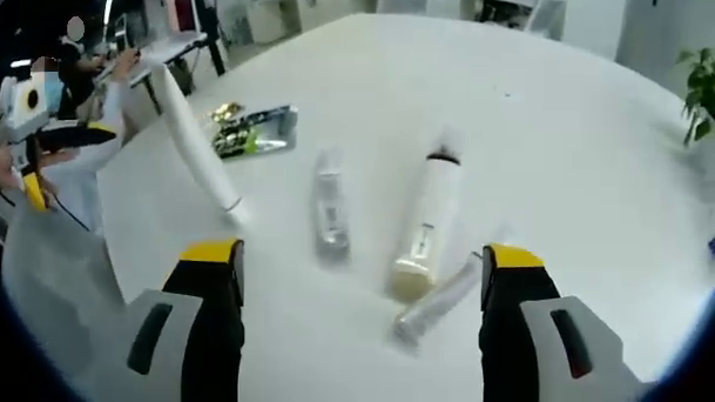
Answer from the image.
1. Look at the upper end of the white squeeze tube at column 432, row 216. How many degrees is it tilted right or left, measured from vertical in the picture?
15° right
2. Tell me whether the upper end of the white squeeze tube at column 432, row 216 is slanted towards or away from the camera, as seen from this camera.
away
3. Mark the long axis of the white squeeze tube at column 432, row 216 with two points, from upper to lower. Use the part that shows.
column 451, row 128 and column 405, row 300
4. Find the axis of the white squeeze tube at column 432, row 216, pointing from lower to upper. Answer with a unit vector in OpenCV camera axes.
x=0.39, y=-0.77, z=0.50
